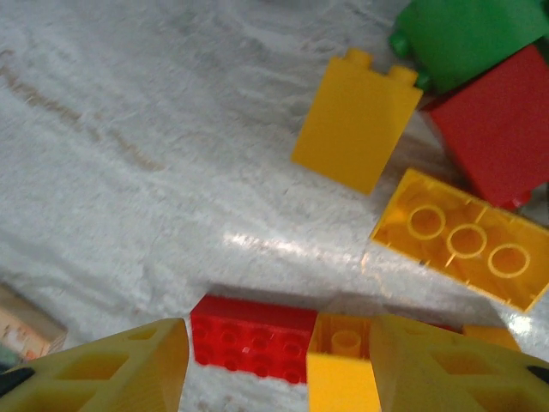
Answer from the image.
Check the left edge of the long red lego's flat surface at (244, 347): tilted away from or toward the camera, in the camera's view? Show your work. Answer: Normal (right, down, forward): x=-0.26, y=0.24, z=-0.94
Result: Away
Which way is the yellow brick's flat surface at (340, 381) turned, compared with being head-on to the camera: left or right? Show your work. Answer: Normal (right, down, forward): x=-0.26, y=0.28, z=-0.92
Result: Left
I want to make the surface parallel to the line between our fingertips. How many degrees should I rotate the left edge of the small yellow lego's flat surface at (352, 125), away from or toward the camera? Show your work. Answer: Normal (right, down, forward): x=-0.28, y=0.26, z=-0.92
Line between the fingertips: x=1.00, y=-0.02, z=-0.01
Result: Turn it 16° toward the camera
